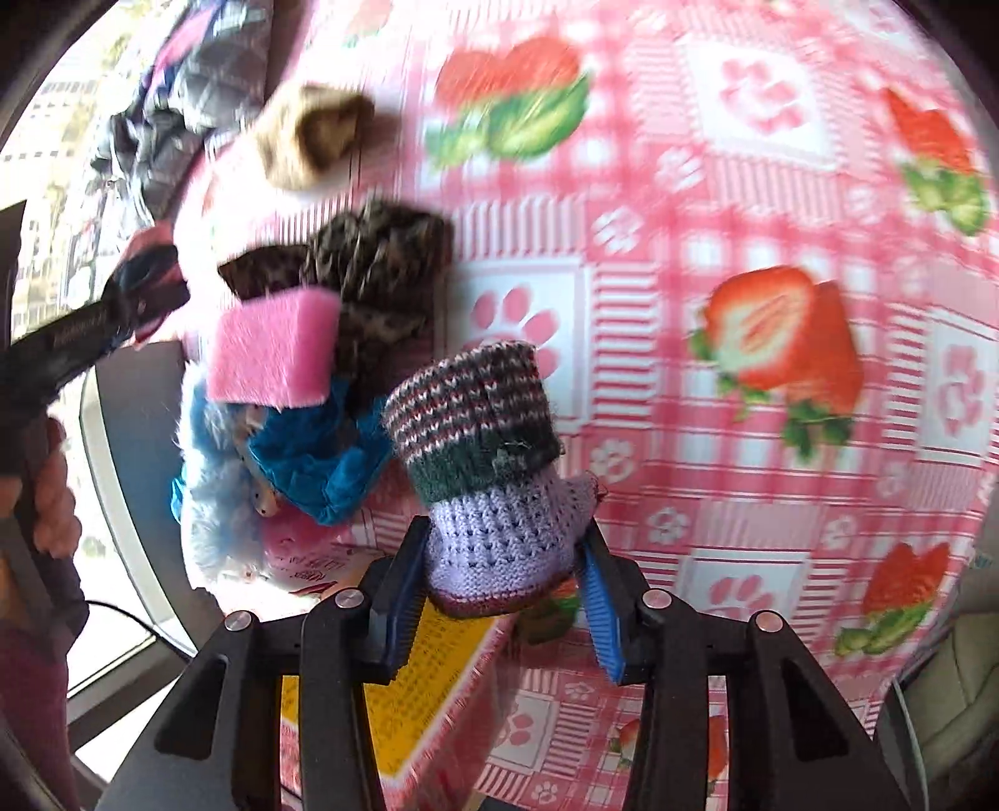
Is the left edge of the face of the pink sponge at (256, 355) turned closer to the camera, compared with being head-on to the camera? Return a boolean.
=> False
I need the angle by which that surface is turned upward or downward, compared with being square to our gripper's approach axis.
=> Upward by 11 deg.
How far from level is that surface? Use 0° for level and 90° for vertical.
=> 7 deg.
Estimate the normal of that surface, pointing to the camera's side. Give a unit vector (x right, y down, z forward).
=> (-0.31, 0.01, -0.95)
